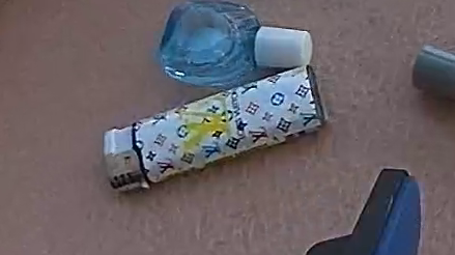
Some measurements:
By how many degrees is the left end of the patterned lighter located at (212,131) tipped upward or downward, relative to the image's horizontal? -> 19 degrees down.
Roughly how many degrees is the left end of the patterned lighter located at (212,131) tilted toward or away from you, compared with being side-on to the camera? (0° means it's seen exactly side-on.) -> 20 degrees away.
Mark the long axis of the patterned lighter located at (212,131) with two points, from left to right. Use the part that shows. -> (105,168) and (320,93)
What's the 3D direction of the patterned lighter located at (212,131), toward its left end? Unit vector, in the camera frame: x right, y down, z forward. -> (-0.90, 0.31, 0.31)
